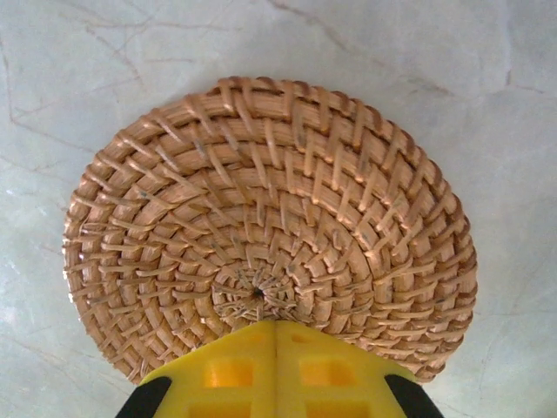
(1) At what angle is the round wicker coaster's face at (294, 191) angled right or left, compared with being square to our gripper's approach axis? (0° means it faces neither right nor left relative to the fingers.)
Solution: 5° left
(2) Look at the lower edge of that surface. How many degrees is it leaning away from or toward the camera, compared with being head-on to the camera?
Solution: 19° away from the camera
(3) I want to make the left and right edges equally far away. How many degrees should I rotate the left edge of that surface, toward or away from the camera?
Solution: Turn it 2° toward the camera
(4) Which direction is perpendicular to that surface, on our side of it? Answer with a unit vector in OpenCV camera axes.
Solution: x=-0.08, y=0.37, z=-0.93
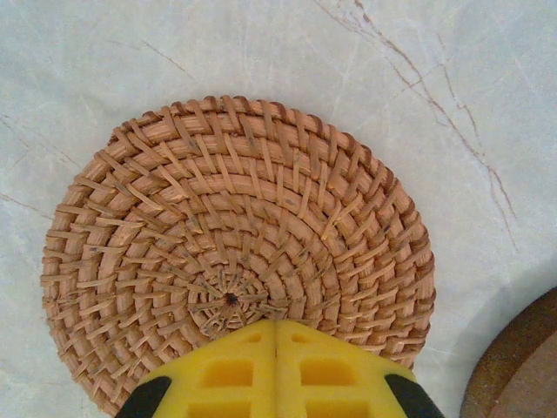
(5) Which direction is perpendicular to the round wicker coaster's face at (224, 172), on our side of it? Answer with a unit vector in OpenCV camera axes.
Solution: x=0.02, y=0.22, z=-0.98
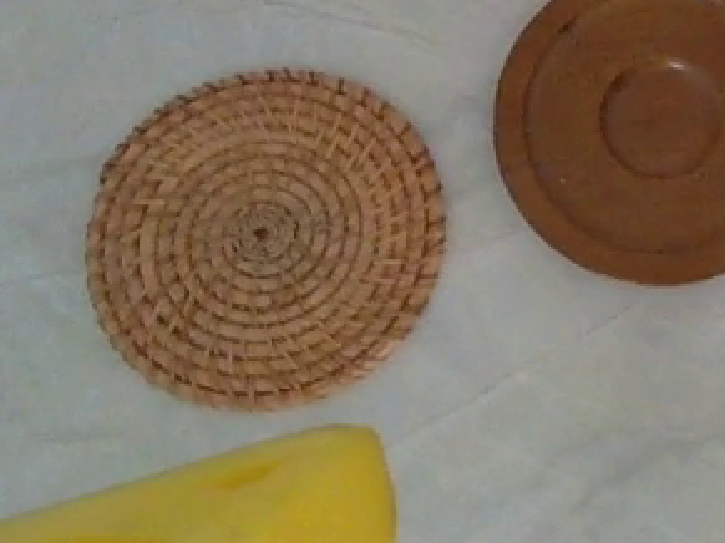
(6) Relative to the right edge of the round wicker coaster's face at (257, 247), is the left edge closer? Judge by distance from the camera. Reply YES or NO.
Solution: NO
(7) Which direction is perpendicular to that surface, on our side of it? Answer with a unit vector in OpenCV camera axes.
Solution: x=-0.28, y=-0.04, z=-0.96
